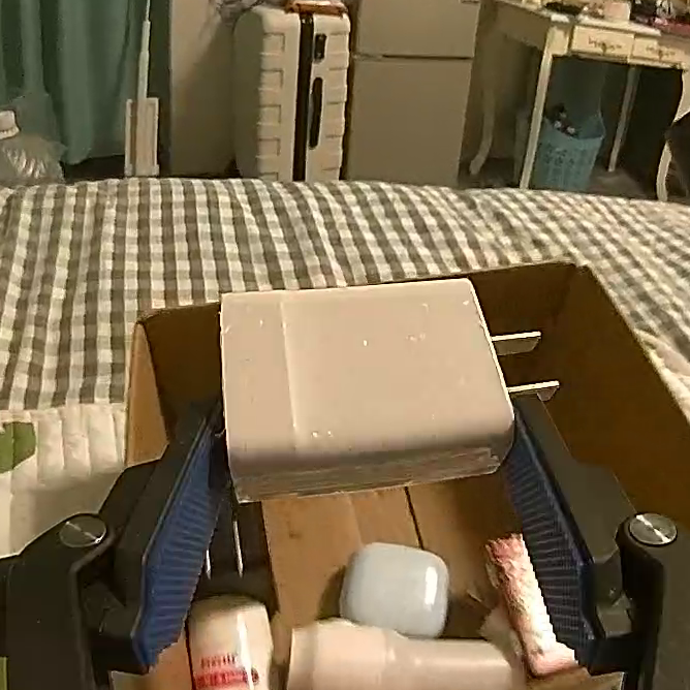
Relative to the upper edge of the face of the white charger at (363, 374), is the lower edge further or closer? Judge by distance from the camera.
Closer.
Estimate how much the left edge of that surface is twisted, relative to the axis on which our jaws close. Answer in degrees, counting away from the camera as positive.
-4
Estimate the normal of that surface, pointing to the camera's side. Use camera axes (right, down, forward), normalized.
(0.06, -0.57, -0.82)
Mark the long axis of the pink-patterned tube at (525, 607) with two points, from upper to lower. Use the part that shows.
(498, 537) and (551, 677)
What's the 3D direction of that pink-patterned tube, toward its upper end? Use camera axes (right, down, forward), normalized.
(-0.21, -0.74, 0.64)
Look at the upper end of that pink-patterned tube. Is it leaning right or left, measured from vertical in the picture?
Left.
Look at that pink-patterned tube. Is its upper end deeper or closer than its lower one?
Deeper.
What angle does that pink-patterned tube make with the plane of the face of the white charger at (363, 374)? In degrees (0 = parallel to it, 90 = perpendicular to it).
6 deg.
